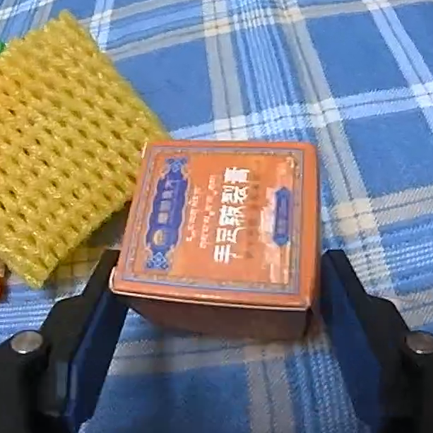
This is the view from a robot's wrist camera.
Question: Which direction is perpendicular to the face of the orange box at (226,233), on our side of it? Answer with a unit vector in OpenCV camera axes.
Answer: x=-0.15, y=-0.37, z=-0.92

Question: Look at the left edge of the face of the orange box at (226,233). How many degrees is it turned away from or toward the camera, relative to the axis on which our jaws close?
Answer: 8° away from the camera

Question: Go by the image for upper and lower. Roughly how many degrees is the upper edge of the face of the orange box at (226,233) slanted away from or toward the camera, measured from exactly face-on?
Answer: 20° away from the camera

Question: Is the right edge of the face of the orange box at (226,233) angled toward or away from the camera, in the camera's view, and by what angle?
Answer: 8° toward the camera

